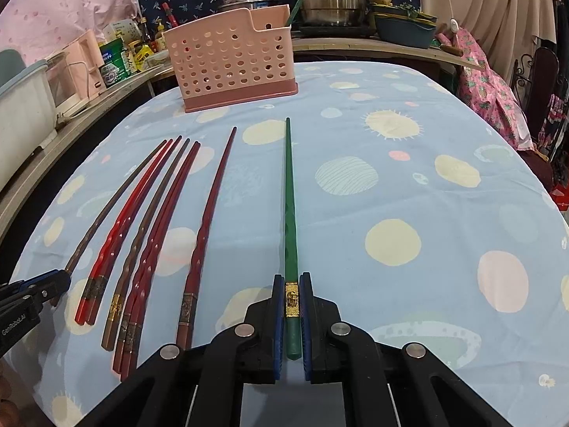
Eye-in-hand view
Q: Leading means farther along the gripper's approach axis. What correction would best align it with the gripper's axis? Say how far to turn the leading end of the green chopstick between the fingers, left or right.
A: turn it 2° right
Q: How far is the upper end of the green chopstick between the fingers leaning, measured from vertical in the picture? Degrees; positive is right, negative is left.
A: -1
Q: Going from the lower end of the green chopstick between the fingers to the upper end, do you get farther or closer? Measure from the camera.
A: farther
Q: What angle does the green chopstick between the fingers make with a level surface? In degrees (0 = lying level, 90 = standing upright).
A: 3°
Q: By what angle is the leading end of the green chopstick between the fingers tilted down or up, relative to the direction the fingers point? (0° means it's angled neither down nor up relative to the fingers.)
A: 31° up
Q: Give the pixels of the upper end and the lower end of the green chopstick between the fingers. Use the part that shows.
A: [288, 117] and [294, 359]
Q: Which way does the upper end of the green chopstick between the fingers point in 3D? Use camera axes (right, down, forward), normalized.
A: [0.00, -0.69, 0.72]
